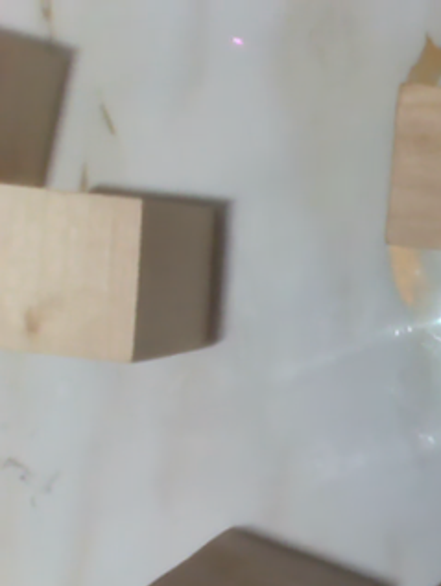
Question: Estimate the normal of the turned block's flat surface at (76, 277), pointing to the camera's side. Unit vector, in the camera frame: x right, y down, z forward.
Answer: [-0.38, 0.06, -0.92]

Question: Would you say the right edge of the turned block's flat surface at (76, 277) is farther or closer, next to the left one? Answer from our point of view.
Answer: Closer.

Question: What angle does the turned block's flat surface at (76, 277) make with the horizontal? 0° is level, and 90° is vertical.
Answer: 3°.

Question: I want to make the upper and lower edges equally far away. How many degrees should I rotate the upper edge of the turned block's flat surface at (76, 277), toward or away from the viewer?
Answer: Turn it 3° away from the viewer.

